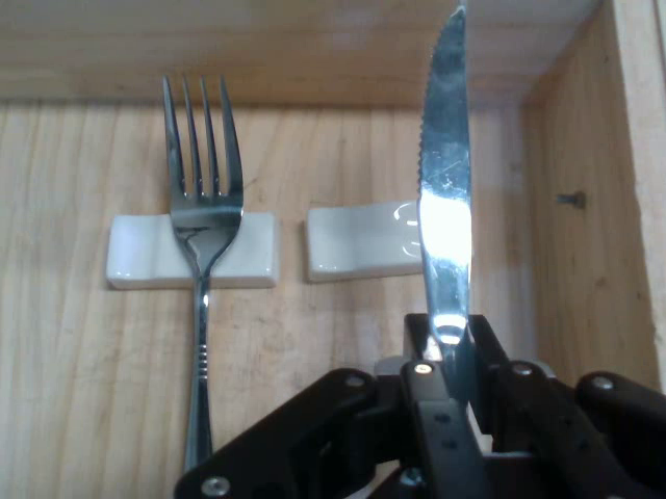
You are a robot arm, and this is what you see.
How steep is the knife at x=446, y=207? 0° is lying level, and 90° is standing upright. 8°
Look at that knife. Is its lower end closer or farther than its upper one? closer
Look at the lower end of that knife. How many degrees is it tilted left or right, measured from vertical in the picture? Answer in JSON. {"direction": "right", "degrees": 1}
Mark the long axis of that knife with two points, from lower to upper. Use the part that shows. x=448, y=398 and x=445, y=7
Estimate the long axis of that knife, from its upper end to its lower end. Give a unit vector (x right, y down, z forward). x=-0.02, y=0.98, z=-0.18
